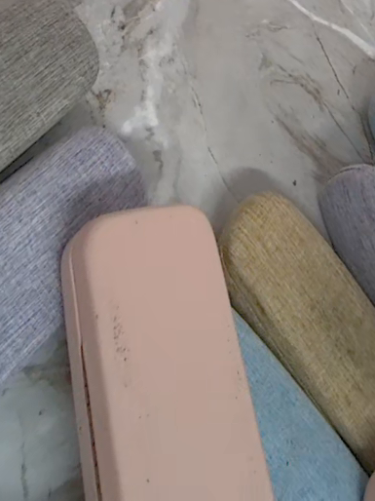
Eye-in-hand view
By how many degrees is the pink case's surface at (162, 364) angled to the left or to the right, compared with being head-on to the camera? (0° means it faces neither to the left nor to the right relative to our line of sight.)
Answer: to the right by 32°
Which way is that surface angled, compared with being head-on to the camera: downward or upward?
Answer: upward
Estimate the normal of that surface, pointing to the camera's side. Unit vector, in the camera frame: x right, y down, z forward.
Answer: (0.55, -0.23, -0.80)
